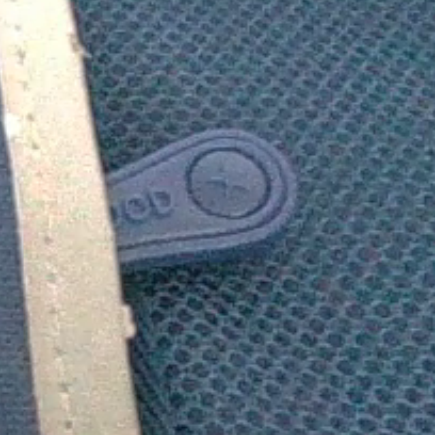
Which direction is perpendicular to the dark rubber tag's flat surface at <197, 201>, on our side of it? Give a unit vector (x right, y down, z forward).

(0.19, -0.39, -0.90)

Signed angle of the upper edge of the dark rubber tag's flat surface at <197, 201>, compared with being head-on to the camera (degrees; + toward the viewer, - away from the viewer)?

-24

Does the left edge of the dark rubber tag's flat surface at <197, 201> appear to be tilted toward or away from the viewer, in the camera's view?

Toward.

